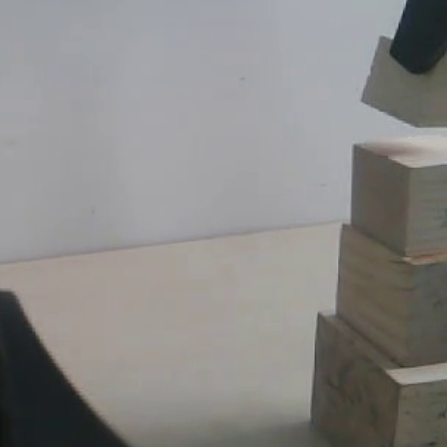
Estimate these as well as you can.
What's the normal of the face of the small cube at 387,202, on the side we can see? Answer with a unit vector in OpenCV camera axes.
(-0.91, 0.14, -0.38)
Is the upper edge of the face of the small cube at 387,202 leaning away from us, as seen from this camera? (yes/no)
no
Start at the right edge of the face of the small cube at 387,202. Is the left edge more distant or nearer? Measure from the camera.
more distant
